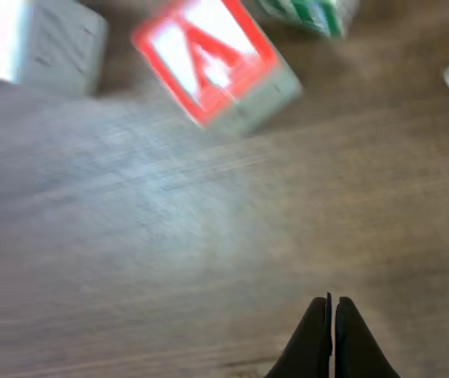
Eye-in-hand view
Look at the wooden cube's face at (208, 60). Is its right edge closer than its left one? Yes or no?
Yes
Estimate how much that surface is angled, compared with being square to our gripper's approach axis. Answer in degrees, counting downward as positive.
-20
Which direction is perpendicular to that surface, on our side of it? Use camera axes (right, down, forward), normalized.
[-0.40, 0.08, -0.91]
